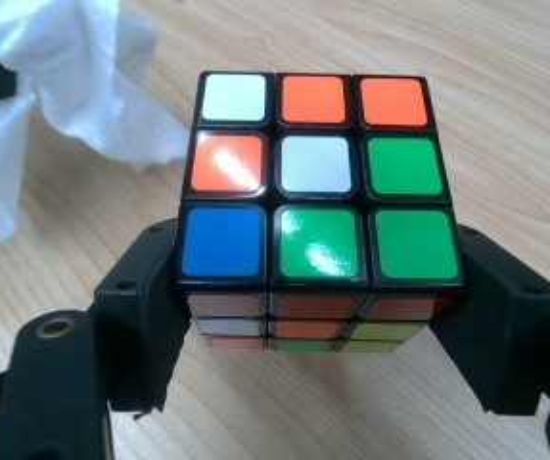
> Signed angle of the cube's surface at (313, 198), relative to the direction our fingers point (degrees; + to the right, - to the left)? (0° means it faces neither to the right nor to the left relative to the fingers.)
-2
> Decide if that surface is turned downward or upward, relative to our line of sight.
up
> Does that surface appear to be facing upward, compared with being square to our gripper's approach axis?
yes
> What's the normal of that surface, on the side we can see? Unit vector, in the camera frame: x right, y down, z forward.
(0.00, -0.45, -0.89)
